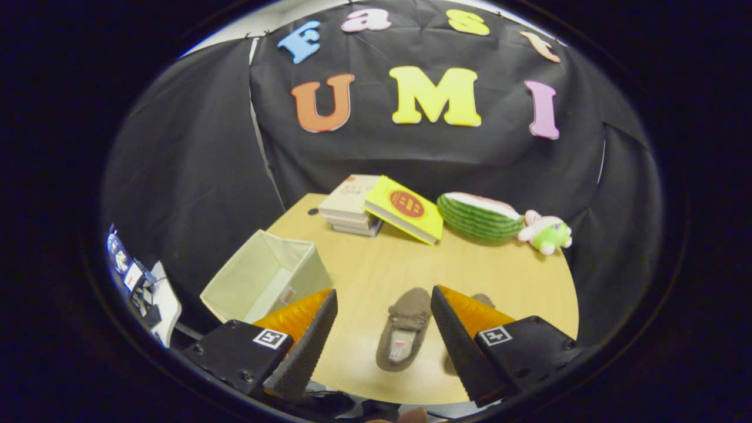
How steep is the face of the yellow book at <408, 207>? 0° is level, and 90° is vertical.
31°.
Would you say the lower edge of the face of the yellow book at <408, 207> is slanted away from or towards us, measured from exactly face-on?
Towards us.
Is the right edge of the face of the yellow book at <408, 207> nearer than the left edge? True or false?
False.
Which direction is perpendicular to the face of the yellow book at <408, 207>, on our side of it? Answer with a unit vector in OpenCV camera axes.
(0.38, -0.66, -0.65)
